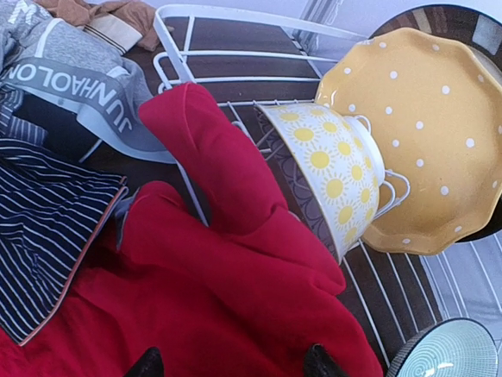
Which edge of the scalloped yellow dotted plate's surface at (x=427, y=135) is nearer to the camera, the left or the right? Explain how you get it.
Normal (right, down, forward): x=-0.70, y=0.06, z=-0.71
Result: Right
